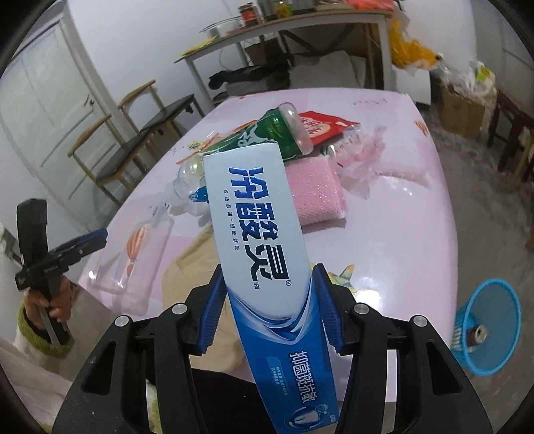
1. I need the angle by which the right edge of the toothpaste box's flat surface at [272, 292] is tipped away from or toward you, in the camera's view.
away by 3°
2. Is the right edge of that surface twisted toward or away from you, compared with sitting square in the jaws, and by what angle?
away by 3°
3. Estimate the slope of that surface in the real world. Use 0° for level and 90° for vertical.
27°
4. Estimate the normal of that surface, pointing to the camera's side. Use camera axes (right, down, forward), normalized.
[0.02, -0.32, -0.95]
